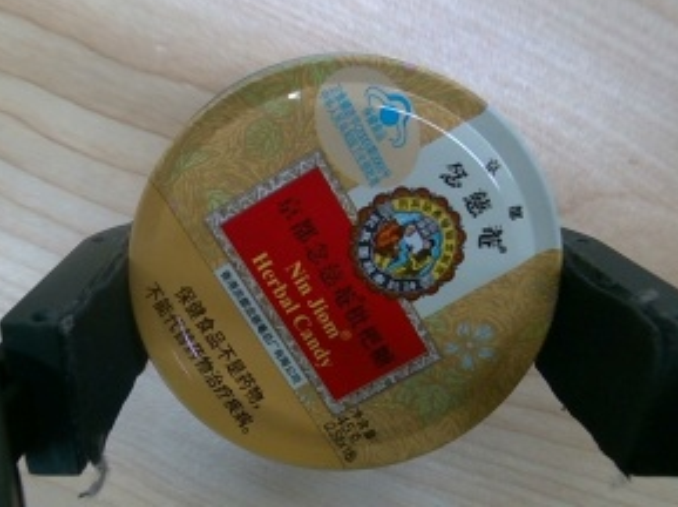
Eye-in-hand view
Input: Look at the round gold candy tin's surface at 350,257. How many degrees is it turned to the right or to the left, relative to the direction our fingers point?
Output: 2° to the left.
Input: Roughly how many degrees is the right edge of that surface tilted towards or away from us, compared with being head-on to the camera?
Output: 5° away from us.
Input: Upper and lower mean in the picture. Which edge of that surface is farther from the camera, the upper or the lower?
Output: The lower edge.
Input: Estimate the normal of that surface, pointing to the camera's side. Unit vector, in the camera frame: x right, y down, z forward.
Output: [0.06, 0.26, -0.97]
